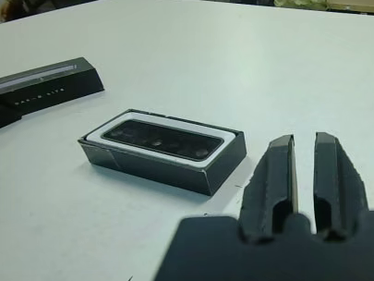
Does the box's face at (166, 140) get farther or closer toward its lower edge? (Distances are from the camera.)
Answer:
Closer
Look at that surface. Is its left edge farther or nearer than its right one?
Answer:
Farther
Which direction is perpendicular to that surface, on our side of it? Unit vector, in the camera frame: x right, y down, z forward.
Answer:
(-0.22, -0.81, -0.54)
